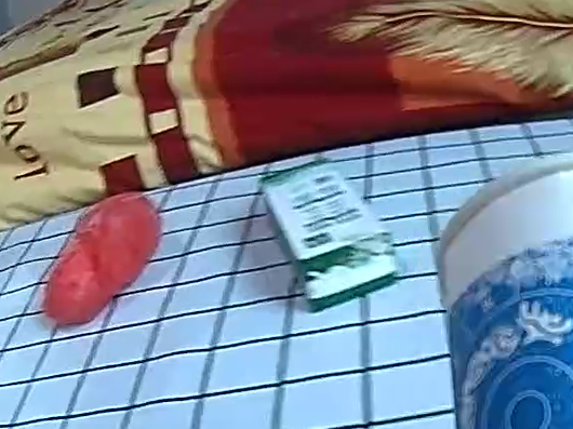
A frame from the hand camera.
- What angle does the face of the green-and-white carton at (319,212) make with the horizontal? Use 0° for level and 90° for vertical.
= 2°.
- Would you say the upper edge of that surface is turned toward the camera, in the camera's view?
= No.
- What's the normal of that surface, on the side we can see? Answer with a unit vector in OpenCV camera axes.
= x=-0.22, y=-0.87, z=-0.45
